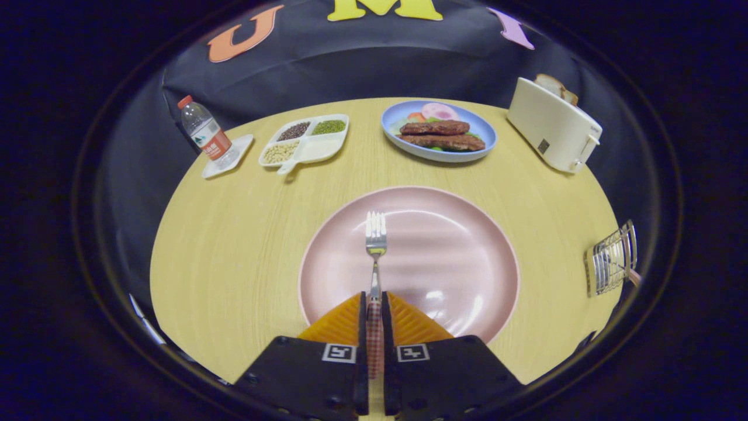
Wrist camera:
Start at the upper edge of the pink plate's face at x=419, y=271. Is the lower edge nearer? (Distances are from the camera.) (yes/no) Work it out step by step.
Normal (right, down, forward): [-0.06, -0.52, -0.85]
Result: yes
